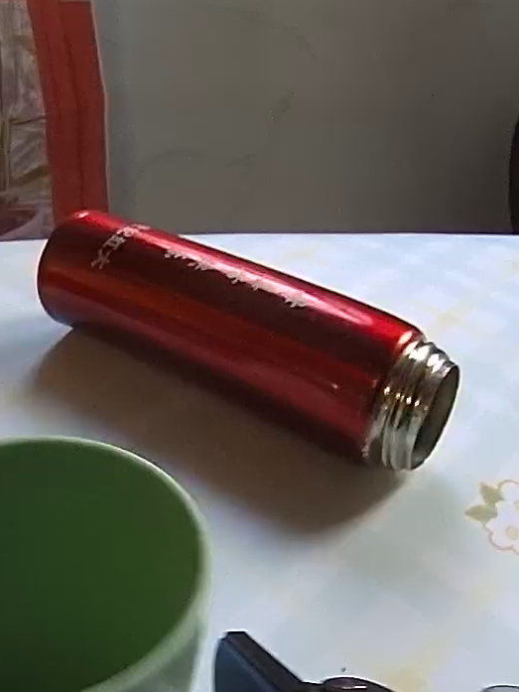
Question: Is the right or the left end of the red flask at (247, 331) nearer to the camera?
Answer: Right.

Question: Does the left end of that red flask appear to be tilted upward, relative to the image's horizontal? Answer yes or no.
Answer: Yes.

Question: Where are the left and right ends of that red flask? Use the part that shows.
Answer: (45, 246) and (444, 426)

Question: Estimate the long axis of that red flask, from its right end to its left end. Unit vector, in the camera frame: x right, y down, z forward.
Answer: x=-0.82, y=-0.37, z=0.44

